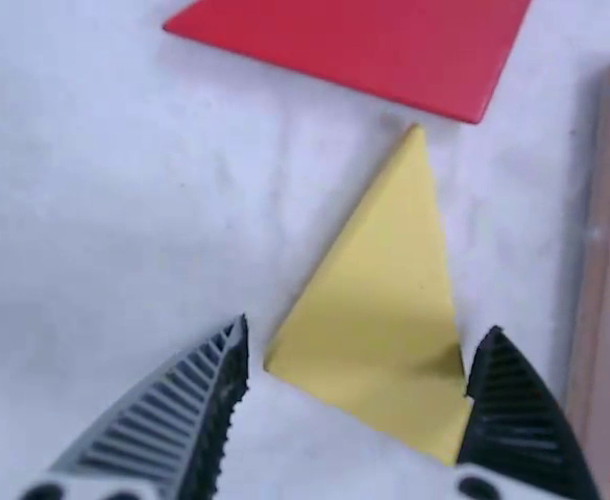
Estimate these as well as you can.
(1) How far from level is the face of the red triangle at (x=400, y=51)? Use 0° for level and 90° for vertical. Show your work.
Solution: Normal (right, down, forward): [-0.02, 0.24, -0.97]
Up: [0.03, 0.28, -0.96]
Result: 3°
